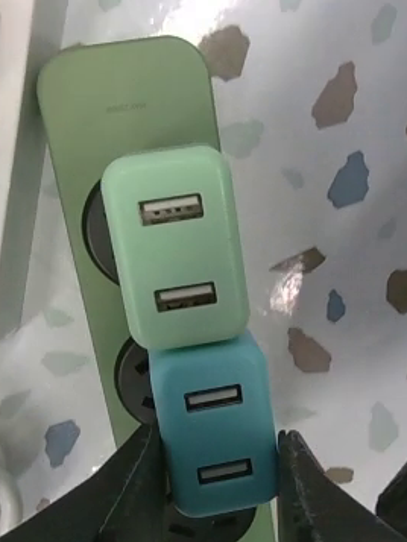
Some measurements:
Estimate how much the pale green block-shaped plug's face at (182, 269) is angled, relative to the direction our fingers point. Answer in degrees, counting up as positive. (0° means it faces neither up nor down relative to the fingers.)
31
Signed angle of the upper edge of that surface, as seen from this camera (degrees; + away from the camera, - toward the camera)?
-10
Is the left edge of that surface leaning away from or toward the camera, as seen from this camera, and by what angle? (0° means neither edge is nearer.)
toward by 3°
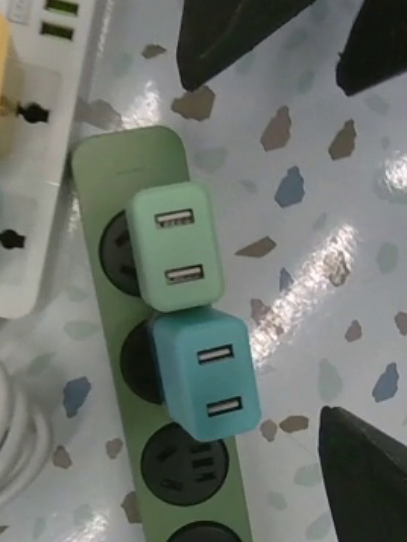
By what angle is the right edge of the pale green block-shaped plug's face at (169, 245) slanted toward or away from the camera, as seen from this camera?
away by 10°
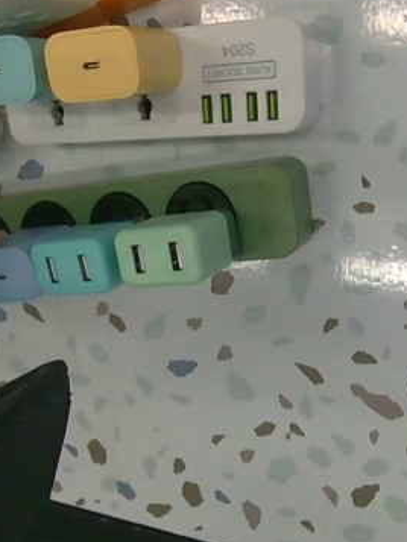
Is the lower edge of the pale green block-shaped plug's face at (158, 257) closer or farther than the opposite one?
farther
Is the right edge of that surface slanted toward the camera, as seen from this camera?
yes
